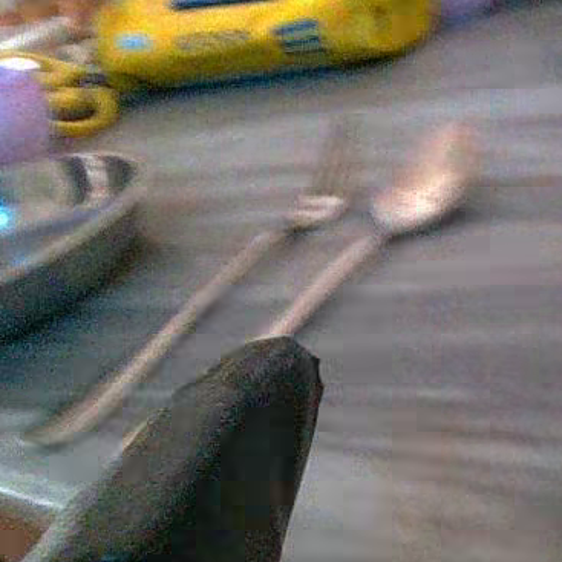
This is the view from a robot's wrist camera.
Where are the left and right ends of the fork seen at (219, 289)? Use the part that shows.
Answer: (41, 452) and (372, 150)
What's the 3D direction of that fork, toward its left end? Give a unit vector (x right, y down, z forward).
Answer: [-0.56, 0.58, -0.59]
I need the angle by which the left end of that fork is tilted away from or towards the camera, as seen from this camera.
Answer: towards the camera by 36 deg
